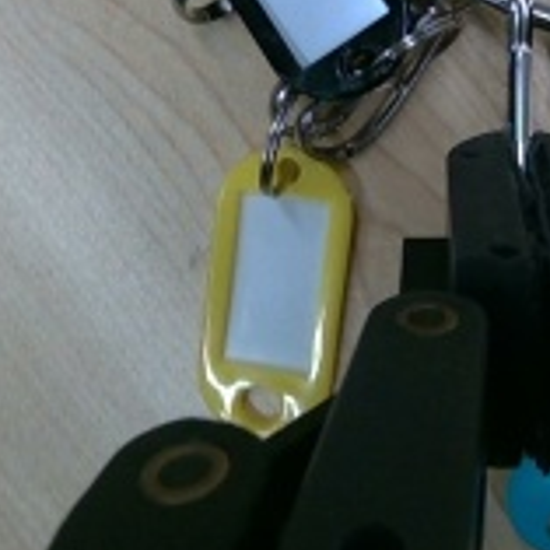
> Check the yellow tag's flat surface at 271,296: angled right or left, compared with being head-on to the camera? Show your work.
Normal (right, down, forward): [-0.26, 0.25, -0.93]
Result: Left.
